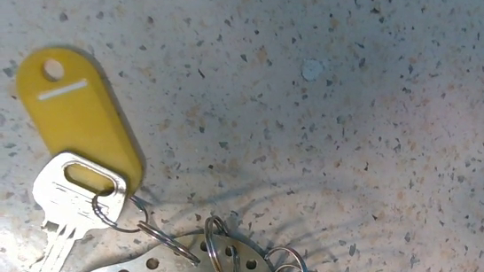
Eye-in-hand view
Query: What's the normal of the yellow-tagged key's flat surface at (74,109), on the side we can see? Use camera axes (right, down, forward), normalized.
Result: (0.15, 0.08, -0.99)
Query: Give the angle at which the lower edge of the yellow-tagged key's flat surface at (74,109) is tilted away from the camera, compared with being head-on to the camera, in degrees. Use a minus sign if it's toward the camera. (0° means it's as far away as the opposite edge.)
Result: 1
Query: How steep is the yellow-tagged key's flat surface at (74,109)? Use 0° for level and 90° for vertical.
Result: 2 degrees.
